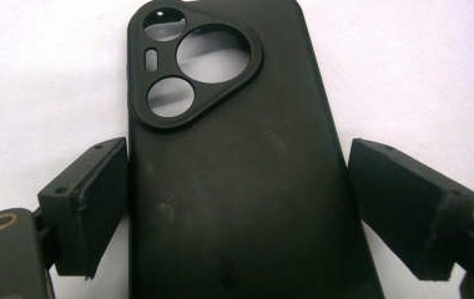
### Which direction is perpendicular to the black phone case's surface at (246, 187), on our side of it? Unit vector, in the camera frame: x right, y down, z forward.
x=0.08, y=-0.28, z=-0.96

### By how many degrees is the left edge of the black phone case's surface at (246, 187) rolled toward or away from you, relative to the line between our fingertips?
1 degree away

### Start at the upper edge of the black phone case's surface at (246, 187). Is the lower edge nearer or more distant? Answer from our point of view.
Nearer

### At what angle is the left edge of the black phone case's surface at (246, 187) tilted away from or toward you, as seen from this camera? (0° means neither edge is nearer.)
7 degrees toward

